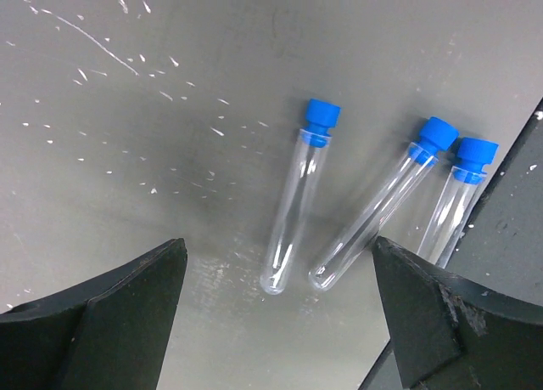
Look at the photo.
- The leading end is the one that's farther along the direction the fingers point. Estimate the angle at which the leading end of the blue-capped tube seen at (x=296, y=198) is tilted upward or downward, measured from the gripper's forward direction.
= upward by 60°
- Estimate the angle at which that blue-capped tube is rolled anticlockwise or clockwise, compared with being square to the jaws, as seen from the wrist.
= clockwise by 17°
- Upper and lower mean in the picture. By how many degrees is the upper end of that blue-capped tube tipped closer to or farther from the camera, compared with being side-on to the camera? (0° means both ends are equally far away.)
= closer to the camera by 20°
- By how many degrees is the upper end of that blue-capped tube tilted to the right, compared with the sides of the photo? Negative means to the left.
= 16
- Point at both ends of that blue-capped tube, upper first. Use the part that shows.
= (x=324, y=102) and (x=268, y=293)
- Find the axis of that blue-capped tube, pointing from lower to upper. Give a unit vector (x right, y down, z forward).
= x=0.24, y=-0.92, z=-0.32
